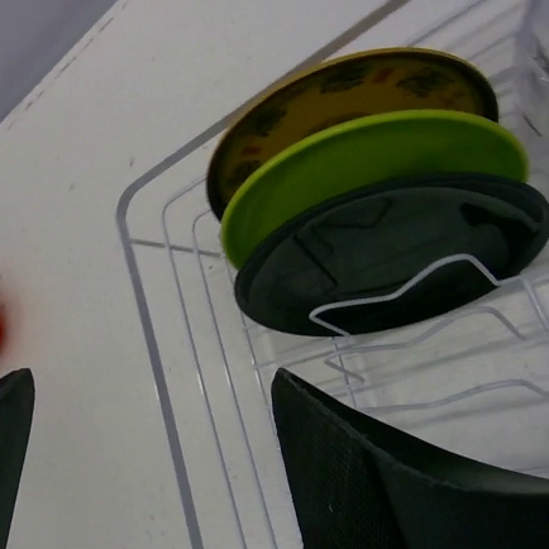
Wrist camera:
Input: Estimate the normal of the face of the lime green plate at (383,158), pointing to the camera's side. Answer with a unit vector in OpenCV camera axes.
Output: [0.18, 0.69, -0.70]
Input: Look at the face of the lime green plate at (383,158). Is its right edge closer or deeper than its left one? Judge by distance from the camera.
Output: Deeper
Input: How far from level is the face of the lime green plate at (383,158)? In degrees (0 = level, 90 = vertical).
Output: 64°
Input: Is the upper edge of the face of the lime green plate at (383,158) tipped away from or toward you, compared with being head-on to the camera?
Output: Toward
